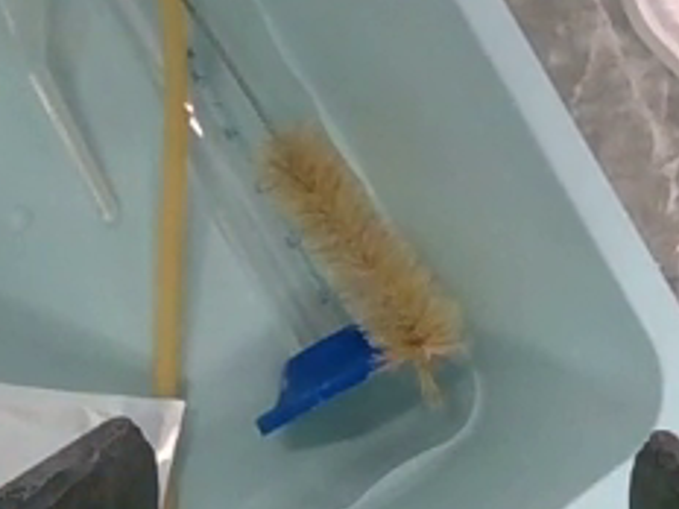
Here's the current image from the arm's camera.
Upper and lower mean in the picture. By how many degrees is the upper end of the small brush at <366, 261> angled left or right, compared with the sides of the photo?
35° left
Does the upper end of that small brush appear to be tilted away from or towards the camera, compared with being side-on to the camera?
away
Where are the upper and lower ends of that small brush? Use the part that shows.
<275, 132> and <456, 387>
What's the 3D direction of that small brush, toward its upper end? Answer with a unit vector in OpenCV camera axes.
[-0.55, -0.78, 0.30]
